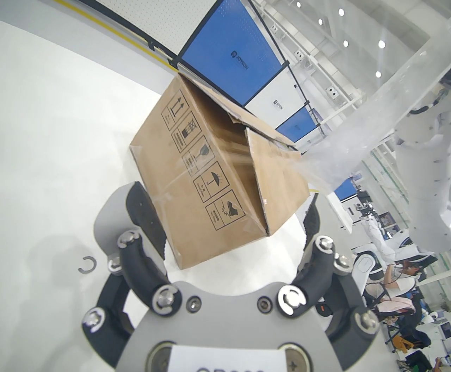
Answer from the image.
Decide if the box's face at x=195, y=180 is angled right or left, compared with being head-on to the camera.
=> Left
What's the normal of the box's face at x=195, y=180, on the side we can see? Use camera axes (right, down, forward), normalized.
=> (-0.55, 0.09, -0.83)
